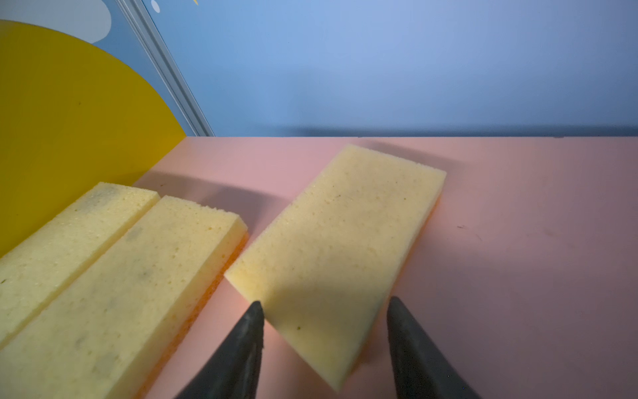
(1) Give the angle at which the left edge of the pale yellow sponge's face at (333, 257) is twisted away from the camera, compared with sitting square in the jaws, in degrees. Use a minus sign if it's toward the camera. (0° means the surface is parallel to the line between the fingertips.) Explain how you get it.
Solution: Normal (right, down, forward): [-0.13, -0.64, -0.75]
Line between the fingertips: [1.00, 0.00, 0.00]
Result: 8
